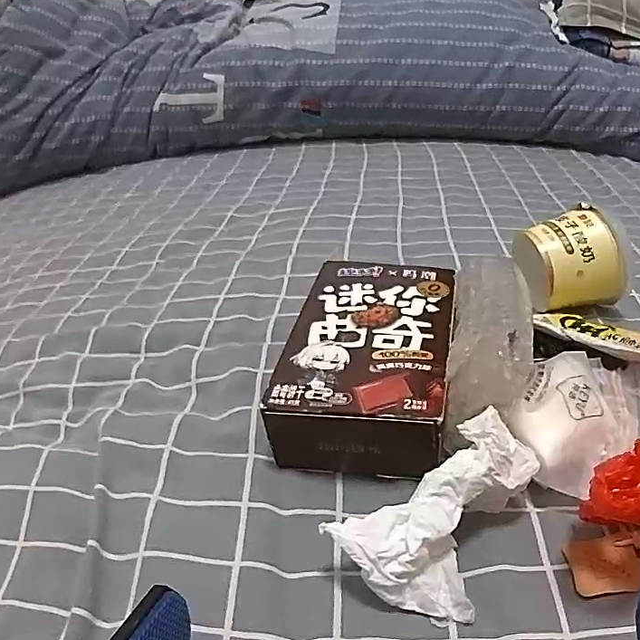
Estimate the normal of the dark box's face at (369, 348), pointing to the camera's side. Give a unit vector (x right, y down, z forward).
[-0.09, -0.83, -0.56]

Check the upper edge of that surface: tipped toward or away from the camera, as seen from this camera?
Away from the camera

